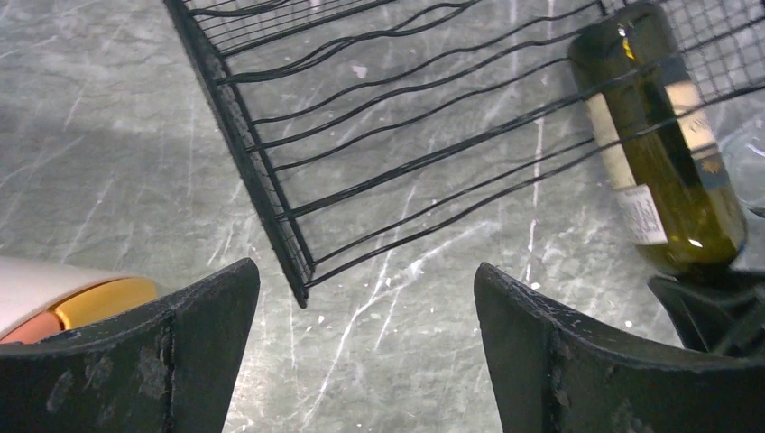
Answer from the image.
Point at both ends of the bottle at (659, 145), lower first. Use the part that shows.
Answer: (705, 281) and (613, 12)
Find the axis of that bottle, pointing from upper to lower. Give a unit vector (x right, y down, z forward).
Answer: x=0.28, y=0.96, z=-0.07
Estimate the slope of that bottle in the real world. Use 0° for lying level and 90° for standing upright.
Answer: 6°
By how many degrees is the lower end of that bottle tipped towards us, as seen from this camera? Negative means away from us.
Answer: 2
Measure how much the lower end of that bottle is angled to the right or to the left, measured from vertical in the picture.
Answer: to the right by 19°
